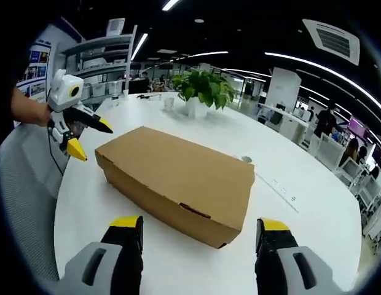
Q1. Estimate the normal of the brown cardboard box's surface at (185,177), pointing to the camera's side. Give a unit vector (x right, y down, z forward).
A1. x=0.11, y=-0.86, z=-0.50

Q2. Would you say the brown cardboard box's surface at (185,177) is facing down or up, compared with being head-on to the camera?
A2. up

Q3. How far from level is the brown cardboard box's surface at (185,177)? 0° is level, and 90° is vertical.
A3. 0°

